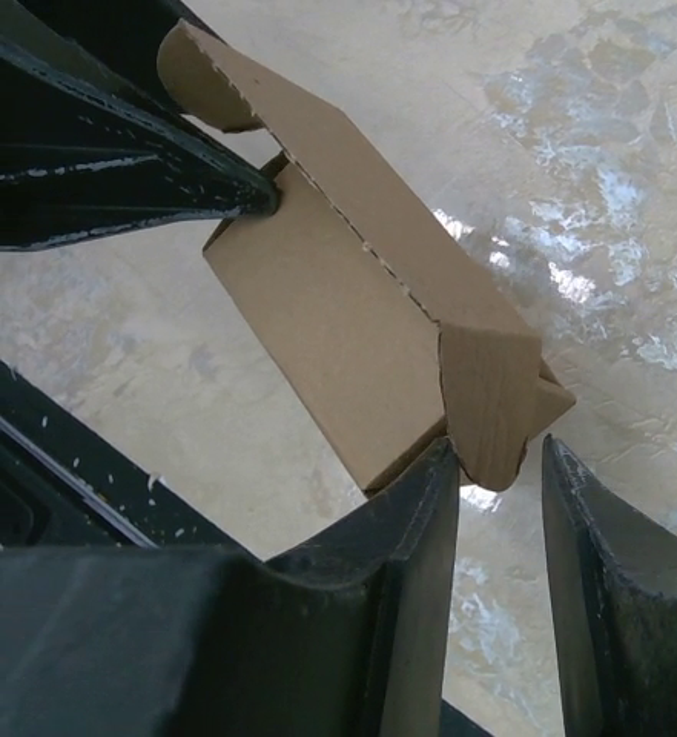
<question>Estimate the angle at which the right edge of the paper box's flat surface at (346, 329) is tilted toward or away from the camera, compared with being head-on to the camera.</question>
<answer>Toward by 34 degrees.</answer>
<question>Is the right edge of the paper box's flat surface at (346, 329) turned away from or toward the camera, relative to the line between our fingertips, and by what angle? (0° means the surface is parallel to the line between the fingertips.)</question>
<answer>Toward by 19 degrees.</answer>
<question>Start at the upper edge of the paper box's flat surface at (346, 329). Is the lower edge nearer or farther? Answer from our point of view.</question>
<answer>Nearer.</answer>
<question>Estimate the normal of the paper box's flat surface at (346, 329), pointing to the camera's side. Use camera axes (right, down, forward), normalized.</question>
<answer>(-0.57, -0.08, -0.82)</answer>
